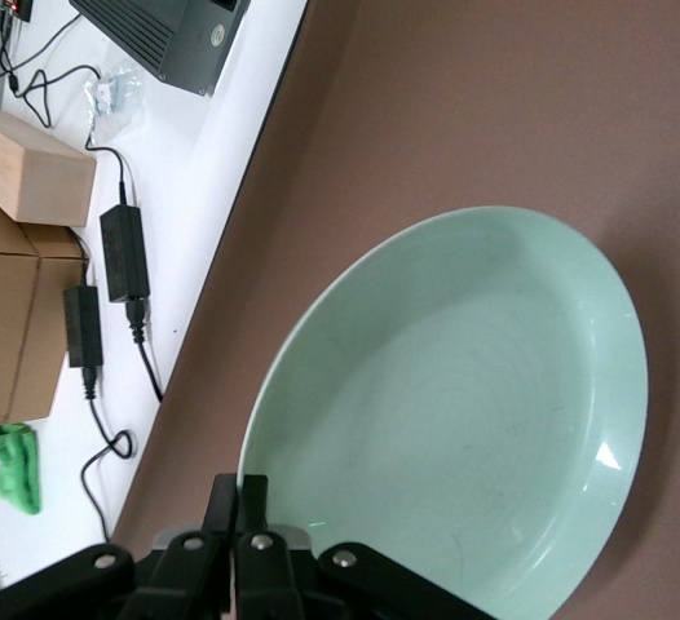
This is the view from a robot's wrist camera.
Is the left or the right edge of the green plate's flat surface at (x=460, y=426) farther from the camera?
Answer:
the right edge
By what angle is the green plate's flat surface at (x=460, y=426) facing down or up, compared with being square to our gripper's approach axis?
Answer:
down by 7°
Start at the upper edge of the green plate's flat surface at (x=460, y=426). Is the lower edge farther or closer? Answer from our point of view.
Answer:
farther
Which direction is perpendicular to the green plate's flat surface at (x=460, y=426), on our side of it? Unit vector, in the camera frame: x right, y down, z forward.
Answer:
(0.42, 0.19, -0.89)
